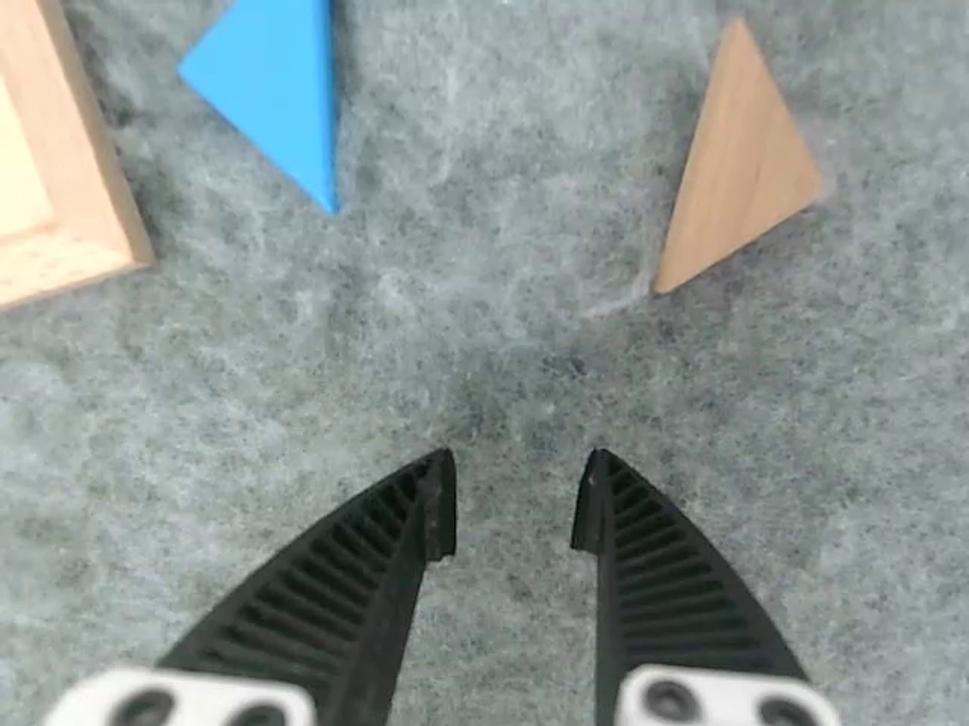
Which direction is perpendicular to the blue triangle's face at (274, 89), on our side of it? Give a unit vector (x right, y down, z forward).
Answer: (0.08, 0.17, -0.98)
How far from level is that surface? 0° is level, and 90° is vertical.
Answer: 1°.
